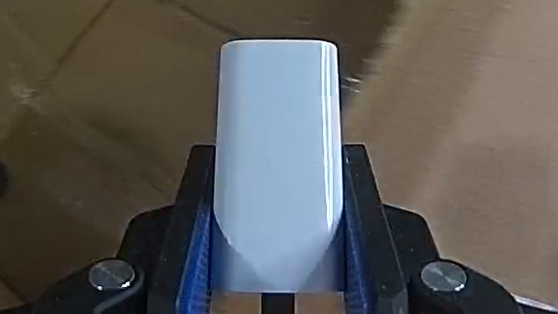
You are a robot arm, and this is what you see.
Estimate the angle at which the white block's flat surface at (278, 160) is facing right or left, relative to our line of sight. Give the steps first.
Normal (right, down, forward): [-0.02, -0.32, -0.95]
Result: left by 1 degree
